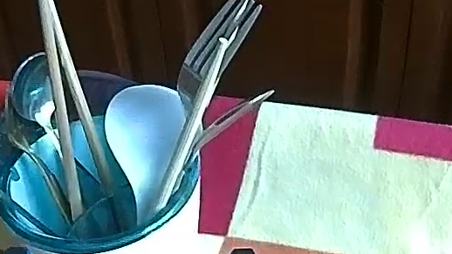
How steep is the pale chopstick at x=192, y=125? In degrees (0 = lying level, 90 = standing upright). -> 66 degrees
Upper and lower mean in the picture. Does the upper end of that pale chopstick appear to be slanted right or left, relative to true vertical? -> Right
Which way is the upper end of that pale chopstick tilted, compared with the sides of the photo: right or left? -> Right
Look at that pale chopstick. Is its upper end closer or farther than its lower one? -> Closer
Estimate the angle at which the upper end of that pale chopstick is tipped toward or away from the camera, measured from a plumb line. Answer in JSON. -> {"direction": "away", "degrees": 2}
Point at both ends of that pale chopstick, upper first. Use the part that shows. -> x=227, y=37 and x=156, y=213
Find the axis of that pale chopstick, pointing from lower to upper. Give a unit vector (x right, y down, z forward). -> (0.35, -0.78, -0.52)
